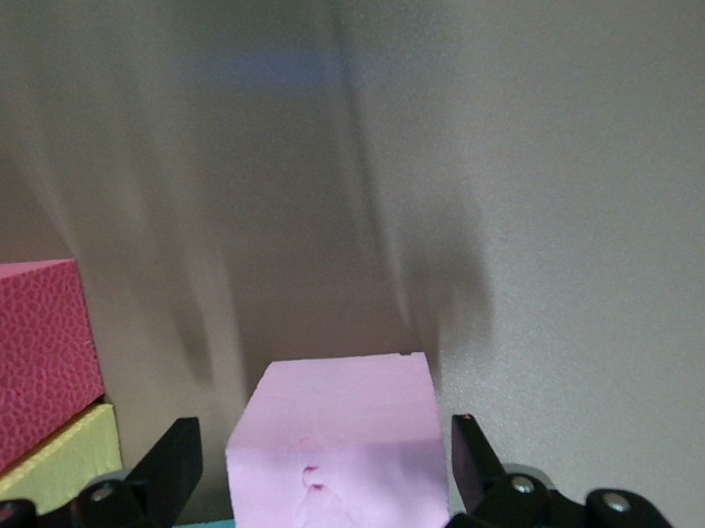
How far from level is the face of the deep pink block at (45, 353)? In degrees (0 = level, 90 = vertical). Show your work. Normal (right, down, forward): [0.99, -0.12, -0.10]
Up: [-0.07, 0.18, -0.98]
Result: 90 degrees.
